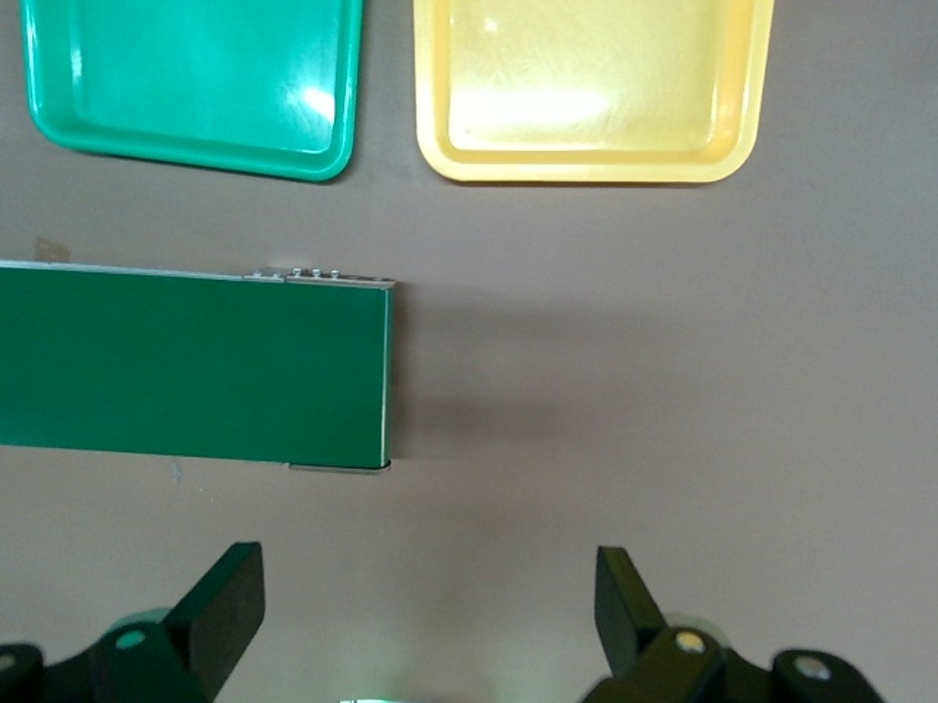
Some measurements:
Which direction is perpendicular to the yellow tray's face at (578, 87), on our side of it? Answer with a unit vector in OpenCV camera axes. x=-0.01, y=0.27, z=-0.96
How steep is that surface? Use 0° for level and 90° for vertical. 1°.
